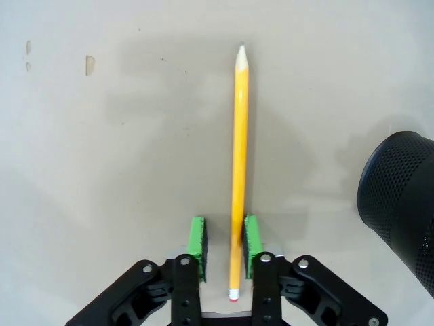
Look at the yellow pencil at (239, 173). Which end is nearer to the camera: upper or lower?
Upper

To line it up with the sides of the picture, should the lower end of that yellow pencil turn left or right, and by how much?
Turn it 2 degrees right

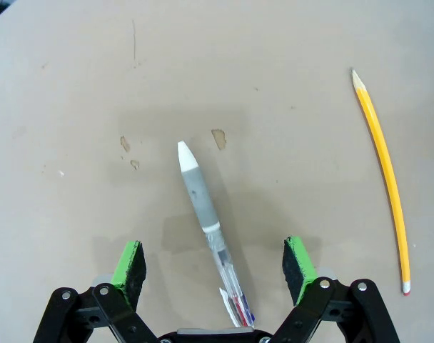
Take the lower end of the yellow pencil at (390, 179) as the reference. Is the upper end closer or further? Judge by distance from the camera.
Closer

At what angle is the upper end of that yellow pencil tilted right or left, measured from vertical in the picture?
14 degrees left

